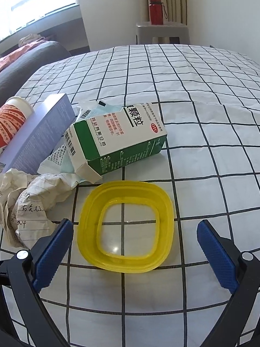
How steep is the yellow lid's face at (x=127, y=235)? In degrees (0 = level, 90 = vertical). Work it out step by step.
Normal (right, down, forward): (-0.13, -0.55, -0.83)
Up: (-0.12, -0.53, -0.84)
Result: 1 degree
